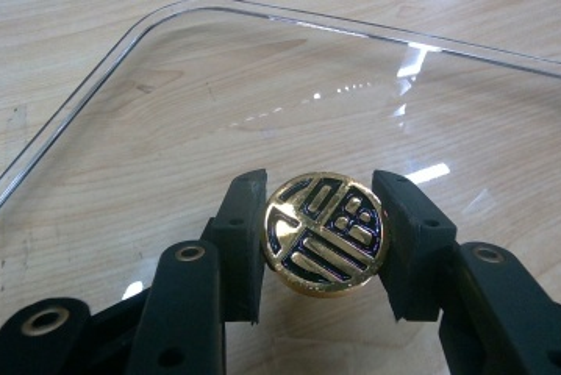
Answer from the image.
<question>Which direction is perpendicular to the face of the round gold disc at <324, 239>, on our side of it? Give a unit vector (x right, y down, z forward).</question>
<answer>[-0.03, -0.37, -0.93]</answer>
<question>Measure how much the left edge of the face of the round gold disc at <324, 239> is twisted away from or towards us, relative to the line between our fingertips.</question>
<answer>Away by 1 deg</answer>
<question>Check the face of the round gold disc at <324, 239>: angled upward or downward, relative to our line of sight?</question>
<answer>Up</answer>
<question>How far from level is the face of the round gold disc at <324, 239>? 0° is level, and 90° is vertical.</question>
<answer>10 deg</answer>
